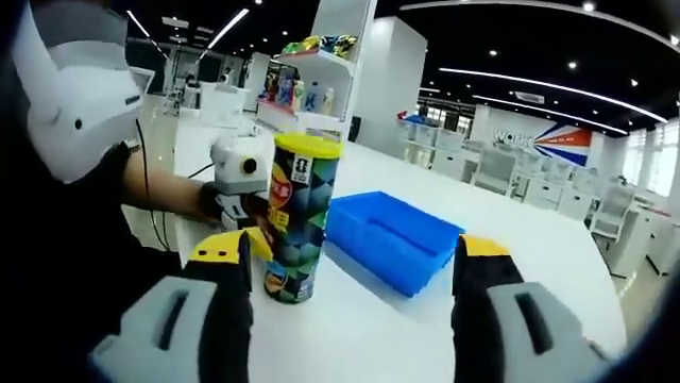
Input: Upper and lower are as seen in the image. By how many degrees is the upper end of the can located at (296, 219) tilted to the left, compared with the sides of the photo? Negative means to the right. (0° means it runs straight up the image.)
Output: -7
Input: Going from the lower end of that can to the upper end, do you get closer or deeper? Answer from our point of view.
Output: closer
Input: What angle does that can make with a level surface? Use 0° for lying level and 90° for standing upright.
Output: 89°
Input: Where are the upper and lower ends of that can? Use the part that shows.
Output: (308, 134) and (289, 303)
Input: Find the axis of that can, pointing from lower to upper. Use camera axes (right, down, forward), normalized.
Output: [0.18, -0.91, -0.38]
